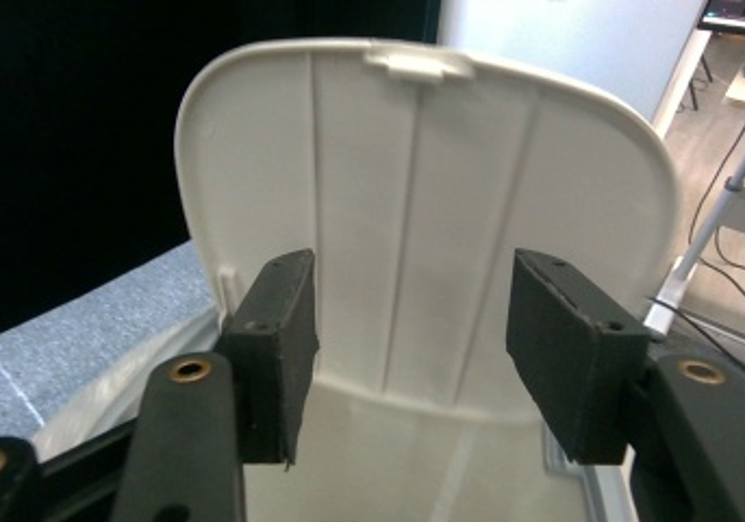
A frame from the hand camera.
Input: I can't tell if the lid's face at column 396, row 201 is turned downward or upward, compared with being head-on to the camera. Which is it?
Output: downward
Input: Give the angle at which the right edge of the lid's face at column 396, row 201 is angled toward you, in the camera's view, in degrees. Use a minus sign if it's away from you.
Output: 15
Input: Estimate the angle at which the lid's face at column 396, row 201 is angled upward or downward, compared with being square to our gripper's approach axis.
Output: downward by 20 degrees
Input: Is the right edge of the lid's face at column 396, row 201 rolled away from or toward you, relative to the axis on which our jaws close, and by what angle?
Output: toward me by 15 degrees
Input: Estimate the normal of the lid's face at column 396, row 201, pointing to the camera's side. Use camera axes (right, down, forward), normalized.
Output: x=-0.26, y=0.59, z=-0.76
